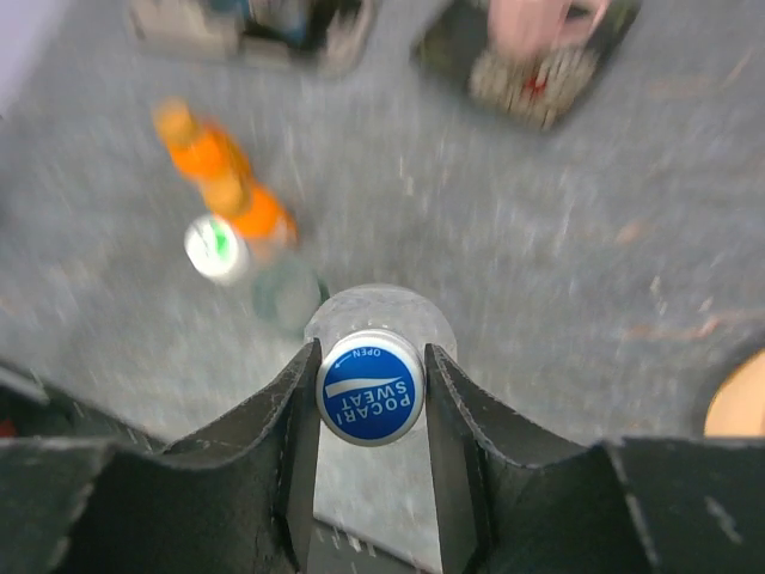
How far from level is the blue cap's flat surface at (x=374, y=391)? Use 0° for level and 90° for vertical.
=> 16 degrees.
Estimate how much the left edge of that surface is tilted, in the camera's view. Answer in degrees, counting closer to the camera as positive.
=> -1
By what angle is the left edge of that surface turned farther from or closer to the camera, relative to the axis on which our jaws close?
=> Farther from the camera by 1 degree.
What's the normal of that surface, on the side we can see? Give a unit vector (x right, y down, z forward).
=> (-0.01, -0.01, -1.00)
